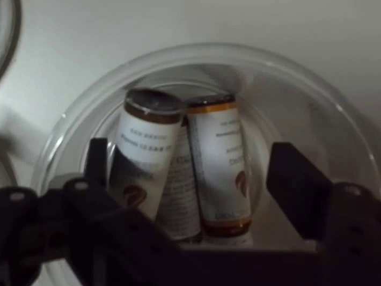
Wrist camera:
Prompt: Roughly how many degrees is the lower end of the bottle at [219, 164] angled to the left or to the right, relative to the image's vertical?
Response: Right by 7°

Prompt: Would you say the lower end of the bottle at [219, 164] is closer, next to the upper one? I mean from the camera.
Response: Nope

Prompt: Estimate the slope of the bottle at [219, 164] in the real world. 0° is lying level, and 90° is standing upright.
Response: 0°

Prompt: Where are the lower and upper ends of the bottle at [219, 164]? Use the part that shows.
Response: [228, 237] and [211, 95]

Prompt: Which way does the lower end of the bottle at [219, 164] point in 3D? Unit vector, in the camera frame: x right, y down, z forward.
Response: [0.11, 0.99, 0.13]

